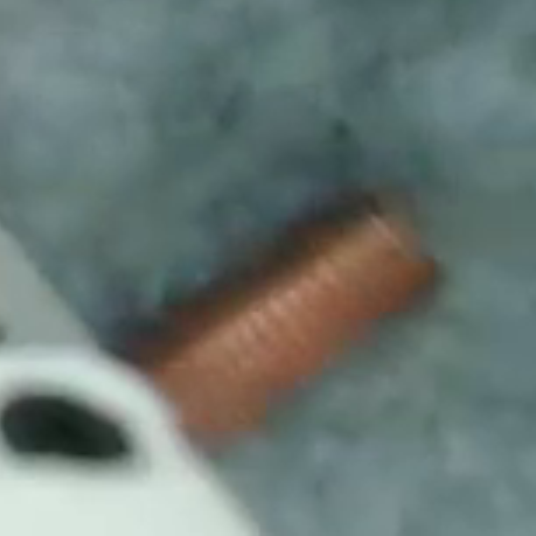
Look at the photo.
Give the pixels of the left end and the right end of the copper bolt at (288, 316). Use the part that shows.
(168, 406) and (411, 222)
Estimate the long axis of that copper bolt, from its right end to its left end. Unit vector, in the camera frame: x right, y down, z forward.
x=-0.77, y=0.64, z=0.03
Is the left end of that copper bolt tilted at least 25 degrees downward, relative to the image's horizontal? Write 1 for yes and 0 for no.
1
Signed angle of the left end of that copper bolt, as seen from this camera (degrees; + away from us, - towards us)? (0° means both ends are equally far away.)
2
